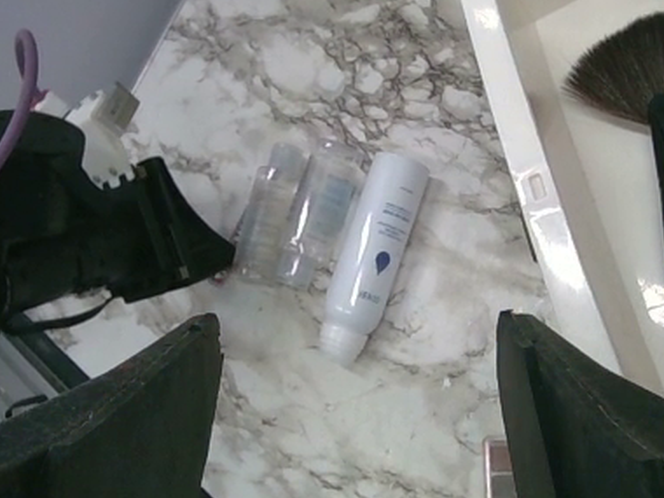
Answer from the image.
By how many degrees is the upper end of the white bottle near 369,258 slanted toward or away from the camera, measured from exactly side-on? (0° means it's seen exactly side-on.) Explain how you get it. Ends: upper 403,156; lower 336,361
Axis, lower to upper (right, down, forward): (0.31, -0.95, 0.08)
Result: 5 degrees away
